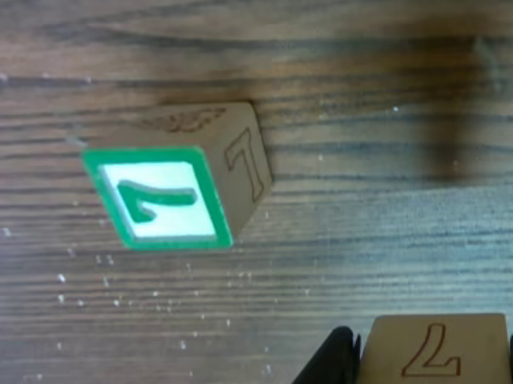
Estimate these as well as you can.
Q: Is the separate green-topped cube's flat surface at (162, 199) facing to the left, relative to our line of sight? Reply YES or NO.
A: YES
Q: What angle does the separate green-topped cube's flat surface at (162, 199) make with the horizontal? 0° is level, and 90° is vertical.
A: 1°
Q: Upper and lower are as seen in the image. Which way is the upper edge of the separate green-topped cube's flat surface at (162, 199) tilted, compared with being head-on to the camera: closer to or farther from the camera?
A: closer to the camera
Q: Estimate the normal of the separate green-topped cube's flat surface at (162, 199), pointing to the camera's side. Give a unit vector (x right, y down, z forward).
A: (-0.35, 0.50, -0.79)
